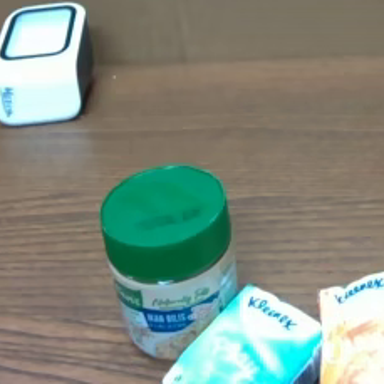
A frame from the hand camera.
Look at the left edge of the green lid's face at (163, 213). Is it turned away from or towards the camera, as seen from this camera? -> away
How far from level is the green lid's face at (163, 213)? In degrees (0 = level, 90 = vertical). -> 2 degrees
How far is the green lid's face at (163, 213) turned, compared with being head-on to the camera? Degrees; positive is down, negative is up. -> -50
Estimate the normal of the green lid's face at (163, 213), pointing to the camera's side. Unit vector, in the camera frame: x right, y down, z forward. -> (-0.12, -0.78, -0.61)
